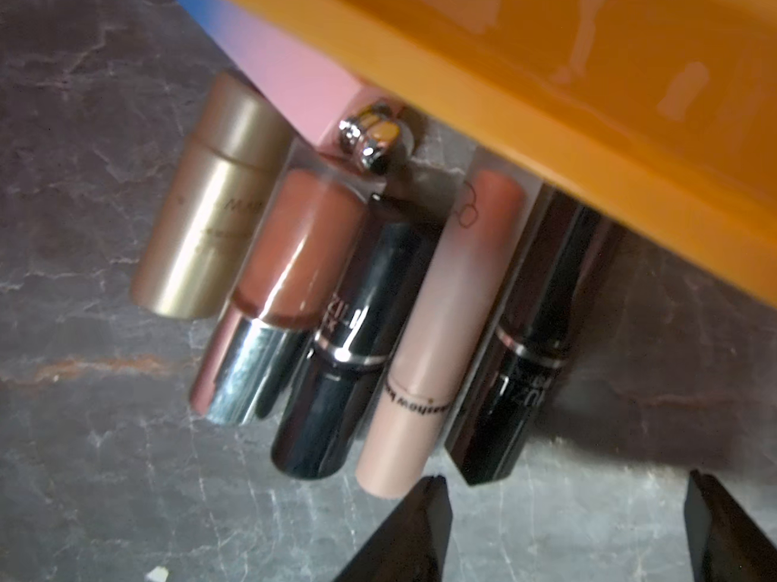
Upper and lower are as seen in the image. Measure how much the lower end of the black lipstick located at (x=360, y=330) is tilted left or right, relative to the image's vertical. left by 23°
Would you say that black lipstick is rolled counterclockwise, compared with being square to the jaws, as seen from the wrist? no
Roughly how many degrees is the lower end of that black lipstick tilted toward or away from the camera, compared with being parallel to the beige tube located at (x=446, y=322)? away from the camera by 1°
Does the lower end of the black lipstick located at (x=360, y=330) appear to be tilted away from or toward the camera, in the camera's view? away from the camera
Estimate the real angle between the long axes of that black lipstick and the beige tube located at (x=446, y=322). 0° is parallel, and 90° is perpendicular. 3°
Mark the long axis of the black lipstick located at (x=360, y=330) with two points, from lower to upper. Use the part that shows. (x=296, y=477) and (x=414, y=206)
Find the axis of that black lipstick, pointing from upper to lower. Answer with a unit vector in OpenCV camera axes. x=-0.37, y=0.86, z=0.34
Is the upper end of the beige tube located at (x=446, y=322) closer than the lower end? yes
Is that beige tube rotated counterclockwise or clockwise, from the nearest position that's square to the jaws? clockwise
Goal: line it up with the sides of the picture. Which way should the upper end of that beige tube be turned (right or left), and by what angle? turn it left by 21°
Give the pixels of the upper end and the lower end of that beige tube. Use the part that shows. (x=505, y=173) and (x=378, y=496)
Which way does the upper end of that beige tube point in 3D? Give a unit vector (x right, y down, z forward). x=0.32, y=-0.89, z=-0.33
